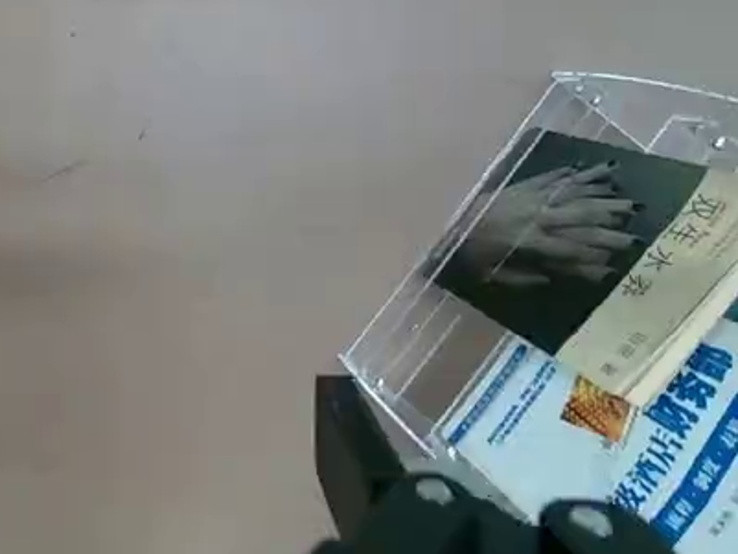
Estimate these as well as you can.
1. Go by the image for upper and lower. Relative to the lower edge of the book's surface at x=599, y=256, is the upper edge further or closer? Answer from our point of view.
Further
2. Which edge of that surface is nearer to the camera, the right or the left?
Right
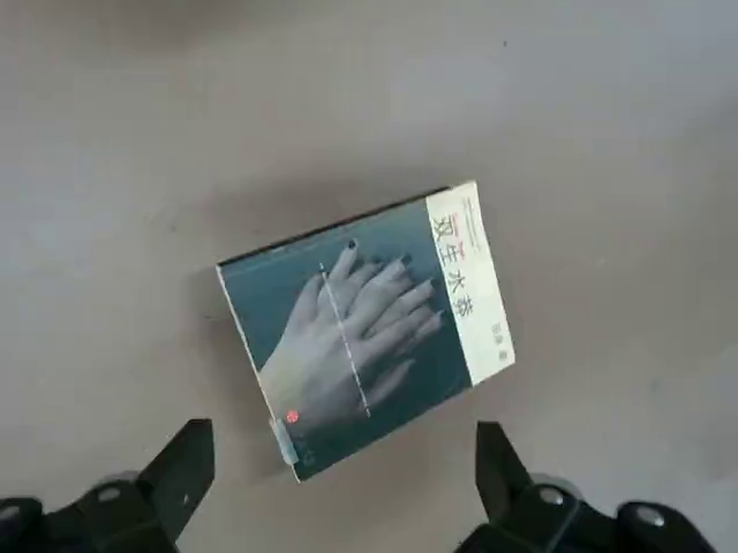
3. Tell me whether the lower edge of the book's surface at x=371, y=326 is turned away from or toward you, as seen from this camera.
Away
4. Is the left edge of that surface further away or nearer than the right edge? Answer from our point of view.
Nearer
